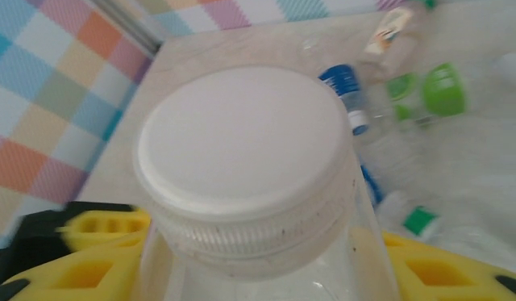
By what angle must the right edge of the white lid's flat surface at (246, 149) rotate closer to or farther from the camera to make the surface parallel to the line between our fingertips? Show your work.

Normal (right, down, forward): (-0.10, -0.64, -0.76)
Line between the fingertips: (1.00, -0.01, 0.00)
Result: turn it 6 deg farther from the camera

